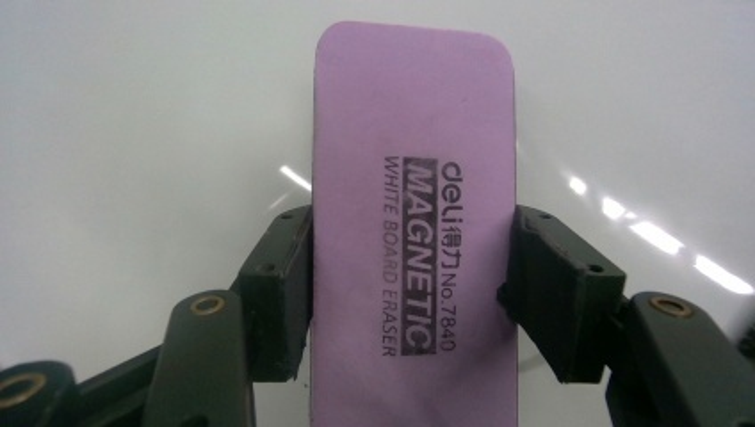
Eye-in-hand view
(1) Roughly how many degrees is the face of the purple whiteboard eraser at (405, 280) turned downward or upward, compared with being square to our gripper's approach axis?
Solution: 19° upward
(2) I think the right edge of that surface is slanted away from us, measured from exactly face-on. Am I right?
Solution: yep
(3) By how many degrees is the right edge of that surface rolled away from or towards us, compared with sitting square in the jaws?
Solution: 9° away from us
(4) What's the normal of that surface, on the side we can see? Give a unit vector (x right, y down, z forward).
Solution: (0.16, -0.03, -0.99)
